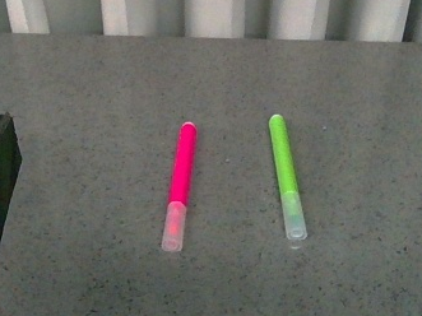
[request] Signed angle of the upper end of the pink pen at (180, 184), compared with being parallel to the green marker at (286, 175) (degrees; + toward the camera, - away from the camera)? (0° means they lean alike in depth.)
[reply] 1
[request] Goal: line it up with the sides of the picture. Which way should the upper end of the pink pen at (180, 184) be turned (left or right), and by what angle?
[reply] Turn it left by 9°
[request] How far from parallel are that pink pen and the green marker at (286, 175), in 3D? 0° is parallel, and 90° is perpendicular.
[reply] 4°
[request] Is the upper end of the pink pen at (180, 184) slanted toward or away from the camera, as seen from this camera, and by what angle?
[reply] Away by 42°
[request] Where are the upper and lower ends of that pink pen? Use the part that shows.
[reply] (190, 122) and (170, 251)
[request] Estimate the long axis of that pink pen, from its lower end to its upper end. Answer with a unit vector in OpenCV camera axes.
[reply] [0.08, -0.71, 0.70]
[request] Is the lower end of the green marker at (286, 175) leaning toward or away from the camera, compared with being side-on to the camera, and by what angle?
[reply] Toward by 44°
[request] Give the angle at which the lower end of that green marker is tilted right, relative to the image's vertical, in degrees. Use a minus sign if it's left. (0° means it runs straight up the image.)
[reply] 10
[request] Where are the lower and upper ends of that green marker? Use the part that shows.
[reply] (297, 240) and (275, 114)
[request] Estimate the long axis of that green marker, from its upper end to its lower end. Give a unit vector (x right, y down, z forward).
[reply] [0.00, 0.70, -0.72]
